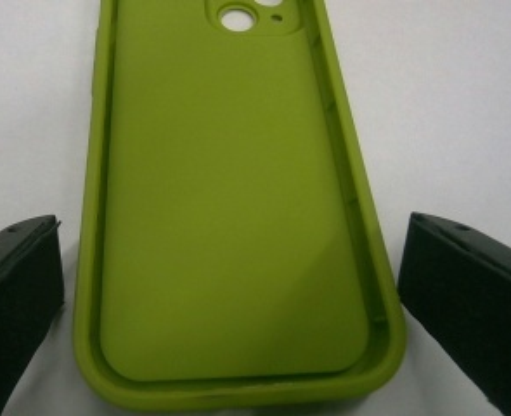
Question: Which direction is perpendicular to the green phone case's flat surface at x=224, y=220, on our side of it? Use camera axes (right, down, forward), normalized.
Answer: [0.17, -0.39, -0.91]

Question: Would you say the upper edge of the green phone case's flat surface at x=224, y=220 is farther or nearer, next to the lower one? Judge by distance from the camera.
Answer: farther

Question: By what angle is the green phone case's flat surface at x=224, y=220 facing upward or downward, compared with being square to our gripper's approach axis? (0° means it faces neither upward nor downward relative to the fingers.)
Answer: 40 deg up

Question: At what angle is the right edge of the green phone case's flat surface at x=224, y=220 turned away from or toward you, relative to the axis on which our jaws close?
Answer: 1 deg away

